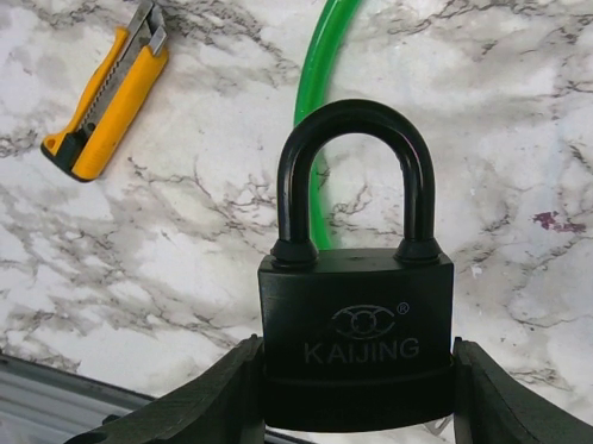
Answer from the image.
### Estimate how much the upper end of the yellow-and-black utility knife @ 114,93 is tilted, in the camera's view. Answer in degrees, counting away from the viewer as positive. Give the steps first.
Ends: upper 162,9; lower 68,175
Axis, lower to upper (right, down, forward): (0.60, -0.57, -0.56)
Result: -37

